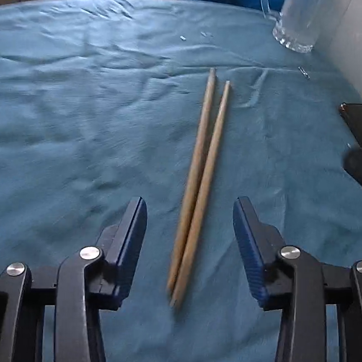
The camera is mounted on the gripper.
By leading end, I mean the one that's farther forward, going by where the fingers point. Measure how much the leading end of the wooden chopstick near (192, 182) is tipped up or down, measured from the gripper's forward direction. up by 35 degrees
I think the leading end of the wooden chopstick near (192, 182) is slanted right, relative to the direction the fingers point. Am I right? yes
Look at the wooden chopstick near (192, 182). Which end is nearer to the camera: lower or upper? lower
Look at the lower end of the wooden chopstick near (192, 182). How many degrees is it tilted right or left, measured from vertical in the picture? left by 11 degrees
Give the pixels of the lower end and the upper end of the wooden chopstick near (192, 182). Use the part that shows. (169, 295) and (213, 68)
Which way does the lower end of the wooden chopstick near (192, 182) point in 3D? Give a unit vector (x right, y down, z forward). (-0.19, 0.85, -0.49)
